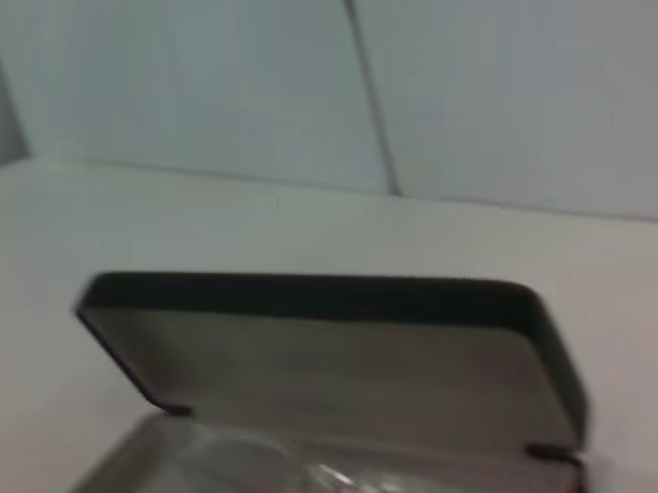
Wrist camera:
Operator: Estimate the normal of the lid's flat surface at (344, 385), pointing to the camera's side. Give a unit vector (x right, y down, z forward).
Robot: x=-0.28, y=0.79, z=-0.54
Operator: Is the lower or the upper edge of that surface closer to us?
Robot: Upper
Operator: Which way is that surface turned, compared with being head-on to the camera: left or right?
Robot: Left
